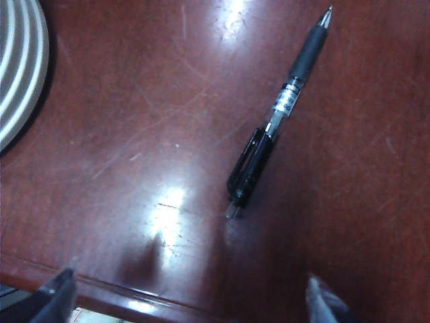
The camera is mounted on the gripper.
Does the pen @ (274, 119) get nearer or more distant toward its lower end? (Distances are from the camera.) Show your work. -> Ends: lower (224, 216); upper (334, 6)
Axis, upper to lower (right, down, forward): [-0.47, 0.87, -0.11]
Result: Nearer
